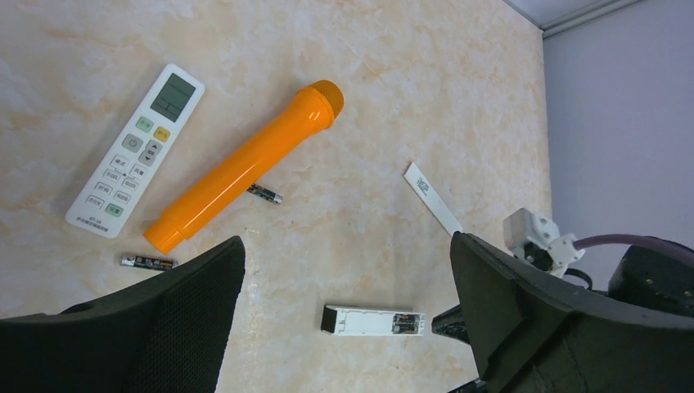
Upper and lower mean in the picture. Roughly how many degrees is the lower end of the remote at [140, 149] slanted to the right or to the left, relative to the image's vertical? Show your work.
Ends: lower [91, 231]; upper [186, 72]
Result: To the left by 31°.
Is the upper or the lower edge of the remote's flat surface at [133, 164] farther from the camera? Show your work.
Normal (right, down, forward): x=0.60, y=-0.08, z=-0.79
Result: The upper edge.
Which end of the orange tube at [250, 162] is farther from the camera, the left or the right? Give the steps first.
Ends: right [336, 86]; left [155, 246]
Axis, left to right (right, down, forward): x=0.60, y=-0.67, z=0.44
Result: The right end.
